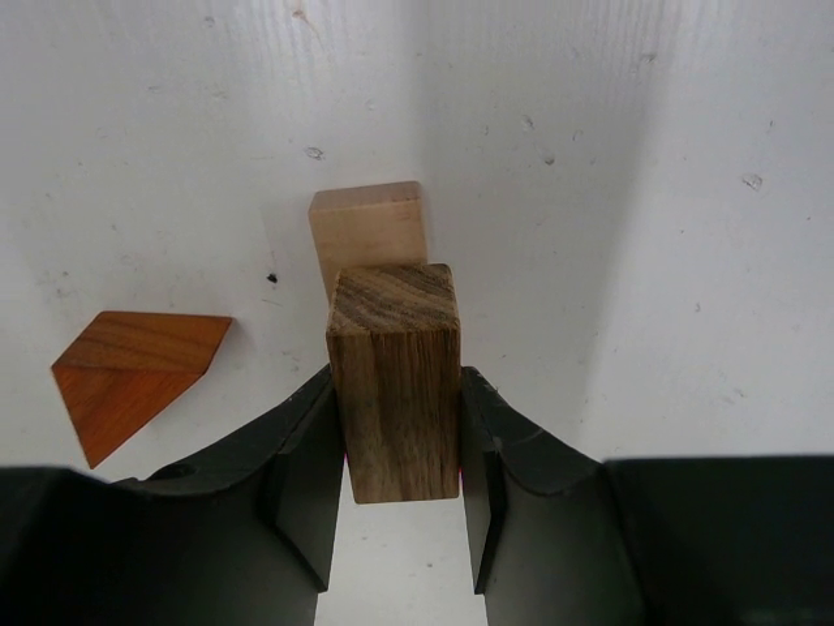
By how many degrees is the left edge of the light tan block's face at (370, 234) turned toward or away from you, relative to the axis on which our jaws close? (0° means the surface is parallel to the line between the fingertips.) 2 degrees toward
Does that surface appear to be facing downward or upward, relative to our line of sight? down
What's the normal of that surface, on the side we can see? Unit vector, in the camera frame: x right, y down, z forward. (0.03, 0.52, -0.85)
